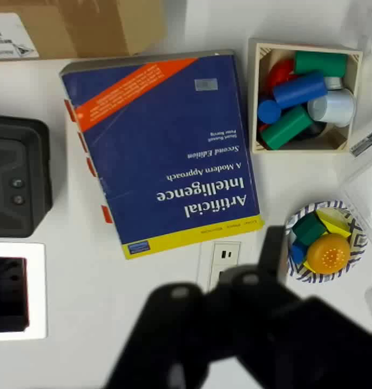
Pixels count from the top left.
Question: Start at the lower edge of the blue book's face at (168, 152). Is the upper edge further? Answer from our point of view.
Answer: No

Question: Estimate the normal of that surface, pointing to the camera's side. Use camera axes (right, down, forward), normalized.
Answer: [-0.04, 0.37, -0.93]

